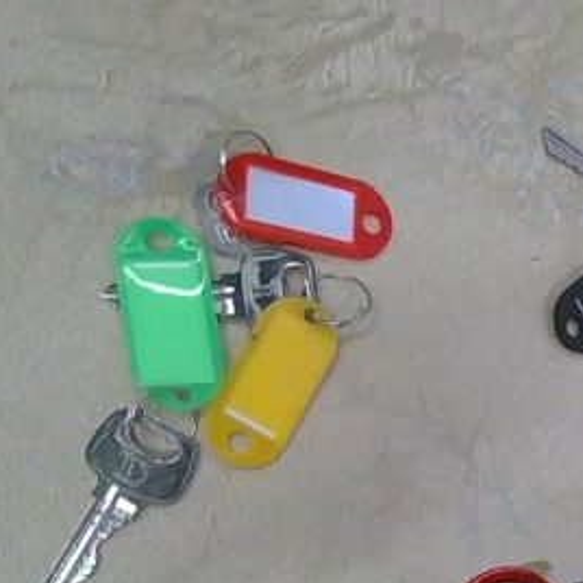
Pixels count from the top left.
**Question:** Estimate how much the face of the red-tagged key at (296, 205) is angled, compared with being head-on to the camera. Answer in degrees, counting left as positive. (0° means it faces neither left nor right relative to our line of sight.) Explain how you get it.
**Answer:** Normal (right, down, forward): (0.29, -0.24, -0.93)
Result: -18

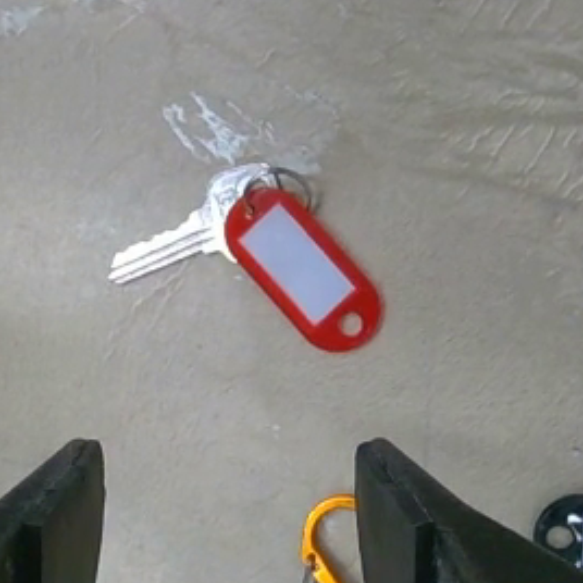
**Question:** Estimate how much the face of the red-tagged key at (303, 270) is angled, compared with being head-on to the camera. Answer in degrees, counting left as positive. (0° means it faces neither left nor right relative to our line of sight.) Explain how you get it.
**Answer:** Normal (right, down, forward): (-0.18, 0.04, -0.98)
Result: 9

